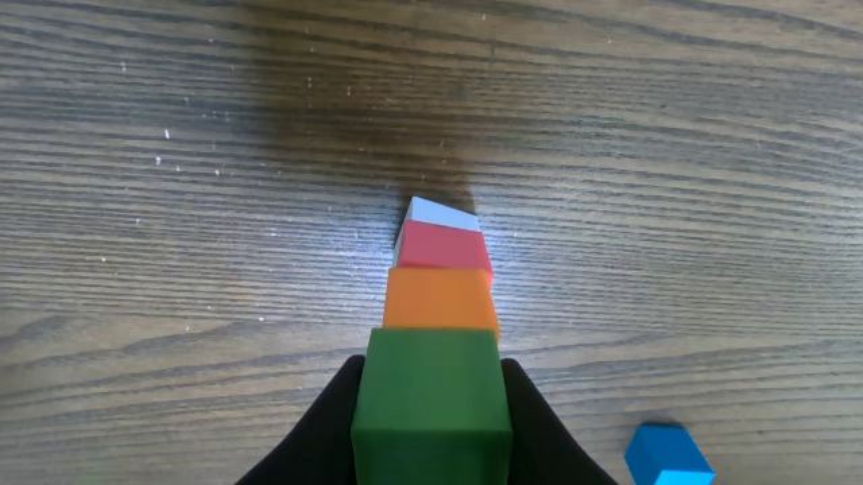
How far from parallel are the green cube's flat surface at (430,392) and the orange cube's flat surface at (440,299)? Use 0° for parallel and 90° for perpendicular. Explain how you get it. Normal (right, down, forward): x=0.04, y=-0.85, z=-0.52
Other normal: x=-0.01, y=-0.87, z=-0.50
Result: 3°
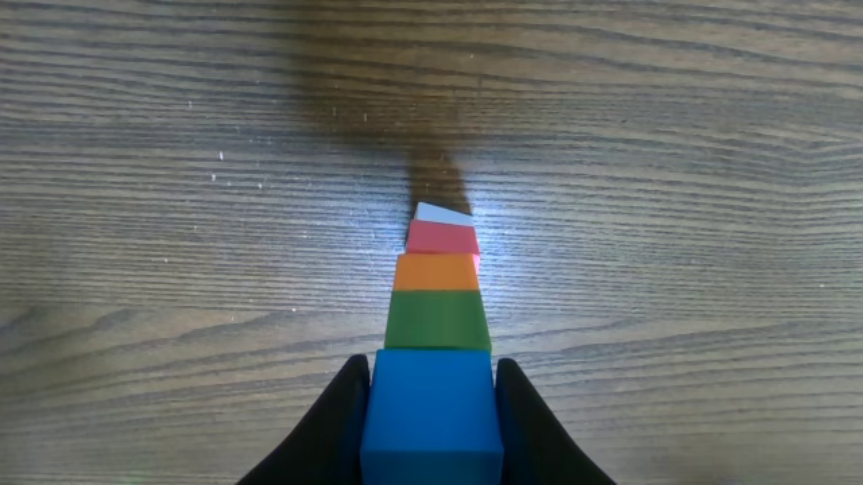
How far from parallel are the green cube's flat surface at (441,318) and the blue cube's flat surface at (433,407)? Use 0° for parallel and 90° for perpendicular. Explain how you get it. Normal (right, down, forward): x=0.01, y=-0.92, z=-0.40
Other normal: x=-0.01, y=-0.84, z=-0.55
Result: 10°
